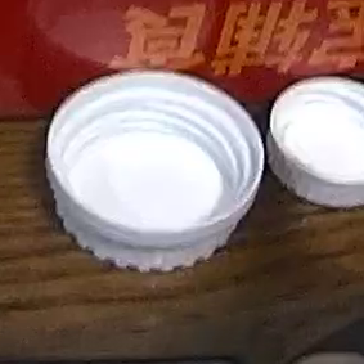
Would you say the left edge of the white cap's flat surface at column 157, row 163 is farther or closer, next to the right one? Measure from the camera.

Closer.

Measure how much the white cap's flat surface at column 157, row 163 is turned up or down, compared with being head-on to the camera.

Up by 35°.

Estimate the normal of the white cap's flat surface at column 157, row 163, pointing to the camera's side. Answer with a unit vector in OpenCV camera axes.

(0.16, -0.56, -0.81)

